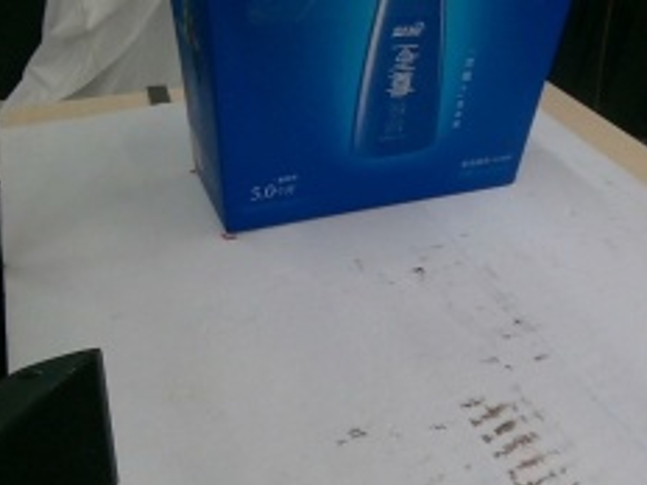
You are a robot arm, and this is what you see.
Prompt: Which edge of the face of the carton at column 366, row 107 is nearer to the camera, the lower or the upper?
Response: upper

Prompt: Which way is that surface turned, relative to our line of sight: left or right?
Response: right

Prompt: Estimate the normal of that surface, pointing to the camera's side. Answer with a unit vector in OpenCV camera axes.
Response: x=0.33, y=0.56, z=-0.76

